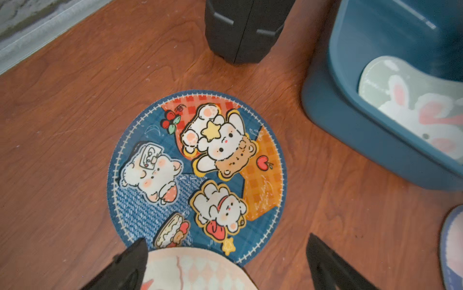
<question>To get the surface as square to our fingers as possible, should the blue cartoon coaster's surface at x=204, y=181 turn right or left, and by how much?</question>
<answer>Turn it 14° left</answer>
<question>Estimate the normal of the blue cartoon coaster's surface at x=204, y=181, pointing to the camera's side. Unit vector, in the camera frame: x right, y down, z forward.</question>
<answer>x=0.20, y=-0.26, z=-0.94</answer>
